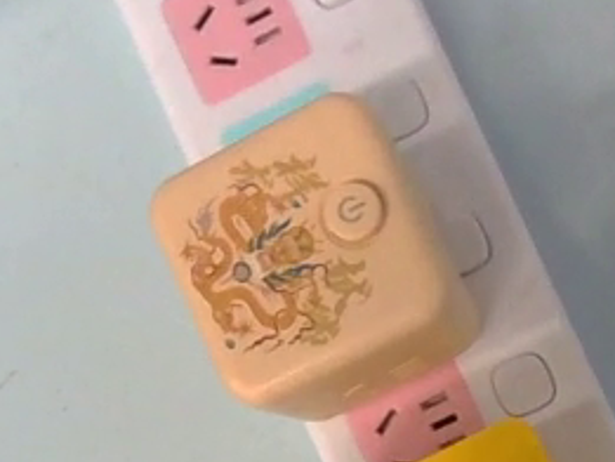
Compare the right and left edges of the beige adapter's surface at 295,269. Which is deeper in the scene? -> the left edge
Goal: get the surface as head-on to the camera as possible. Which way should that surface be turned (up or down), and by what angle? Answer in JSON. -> {"turn": "down", "degrees": 12}
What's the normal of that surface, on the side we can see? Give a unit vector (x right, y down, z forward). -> [-0.27, -0.23, -0.94]
